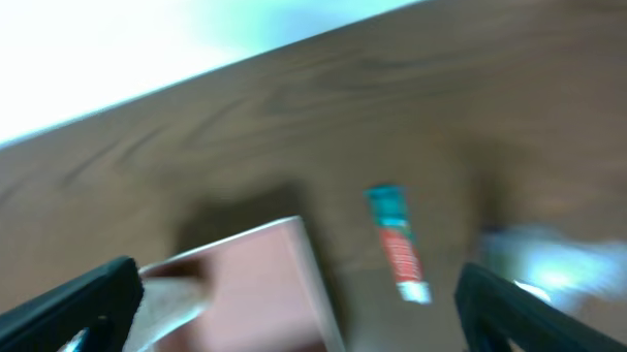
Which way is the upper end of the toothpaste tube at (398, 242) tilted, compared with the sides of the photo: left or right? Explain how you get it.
Ends: upper (381, 185); lower (417, 305)
Result: left
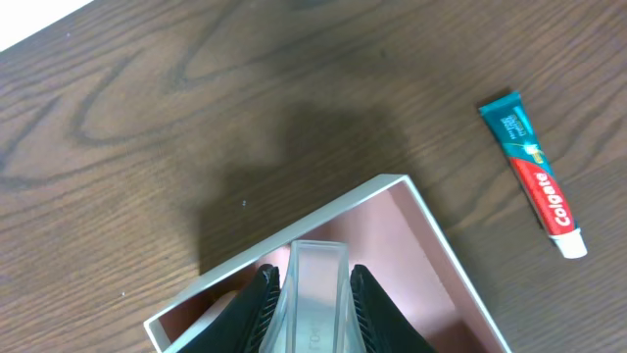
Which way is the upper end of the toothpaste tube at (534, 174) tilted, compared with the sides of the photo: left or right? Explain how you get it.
Ends: upper (496, 100); lower (577, 258)
Result: left
